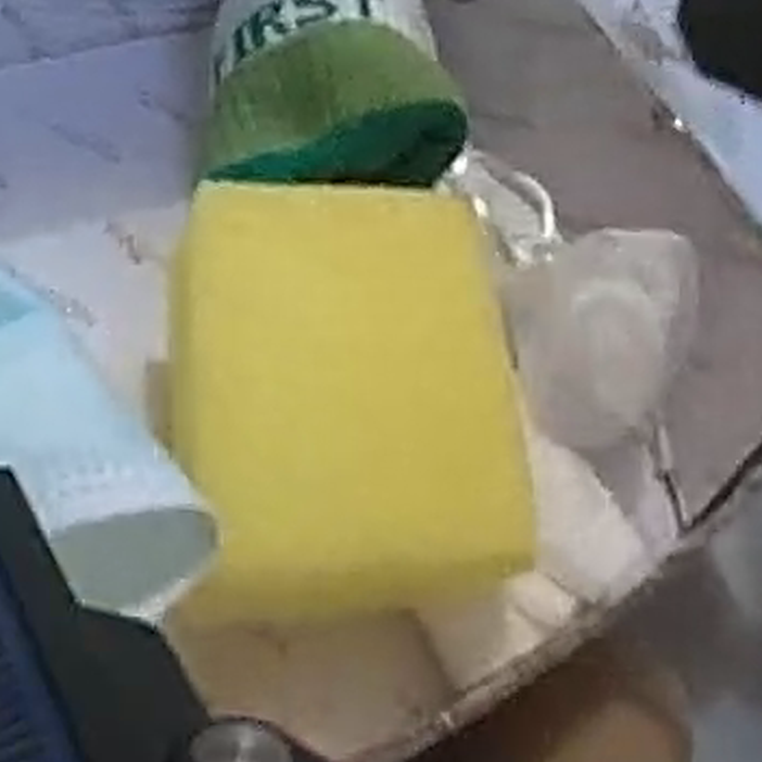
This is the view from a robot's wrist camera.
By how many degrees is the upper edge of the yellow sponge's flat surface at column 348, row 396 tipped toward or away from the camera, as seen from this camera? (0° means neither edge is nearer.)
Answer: 25 degrees away from the camera
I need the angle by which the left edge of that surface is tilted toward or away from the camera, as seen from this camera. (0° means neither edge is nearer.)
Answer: 23 degrees toward the camera
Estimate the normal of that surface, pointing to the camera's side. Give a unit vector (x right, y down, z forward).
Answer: [0.38, -0.41, -0.83]
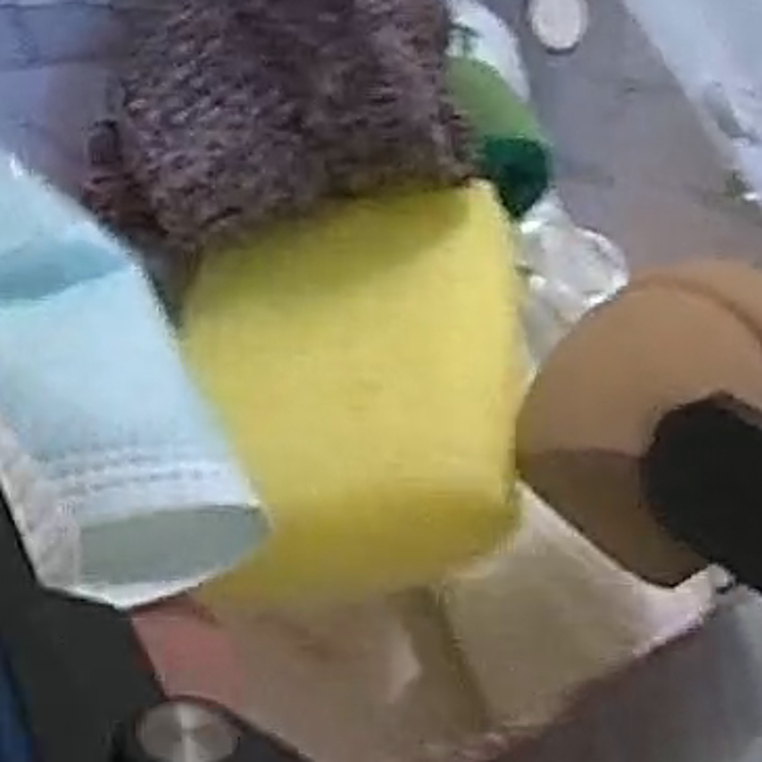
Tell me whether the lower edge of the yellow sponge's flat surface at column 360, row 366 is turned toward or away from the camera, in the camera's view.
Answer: toward the camera
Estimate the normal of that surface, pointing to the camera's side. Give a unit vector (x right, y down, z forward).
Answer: [-0.16, -0.57, -0.81]
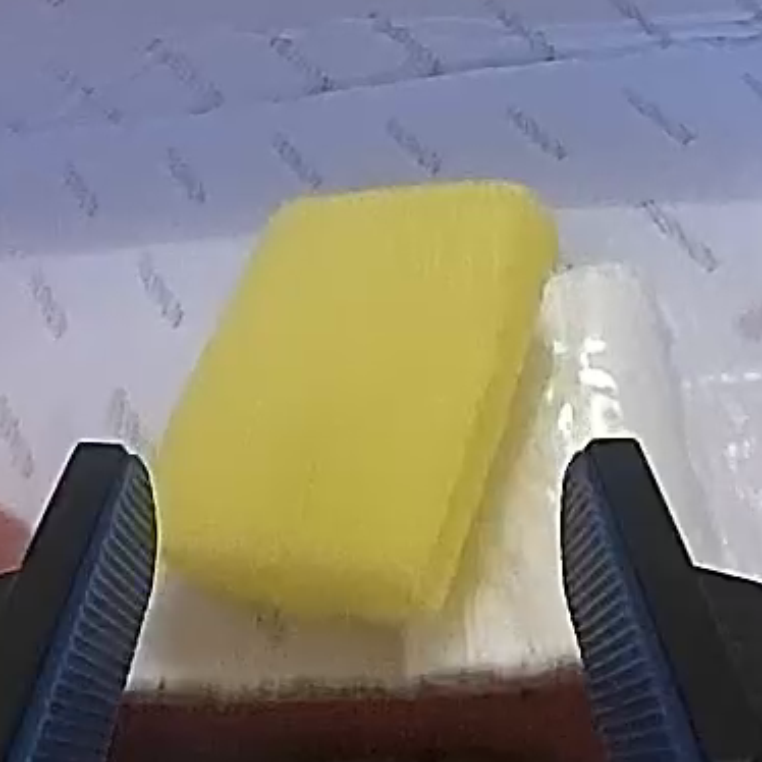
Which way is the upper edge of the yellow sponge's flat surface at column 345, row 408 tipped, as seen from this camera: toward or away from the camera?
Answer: away from the camera
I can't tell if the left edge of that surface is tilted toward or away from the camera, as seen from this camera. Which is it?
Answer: away from the camera
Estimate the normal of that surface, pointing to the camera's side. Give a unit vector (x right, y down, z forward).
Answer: [-0.36, -0.44, -0.83]
